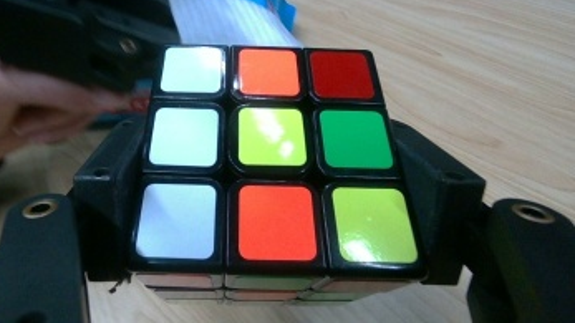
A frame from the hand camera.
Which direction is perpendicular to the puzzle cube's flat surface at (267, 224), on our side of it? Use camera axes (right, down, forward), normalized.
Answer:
(0.09, -0.46, -0.88)
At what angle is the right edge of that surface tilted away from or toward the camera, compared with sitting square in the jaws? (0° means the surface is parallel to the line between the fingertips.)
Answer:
4 deg toward the camera
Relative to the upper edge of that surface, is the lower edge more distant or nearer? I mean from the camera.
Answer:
nearer
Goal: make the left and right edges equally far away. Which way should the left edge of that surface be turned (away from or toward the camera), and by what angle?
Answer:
turn it 3 deg away from the camera
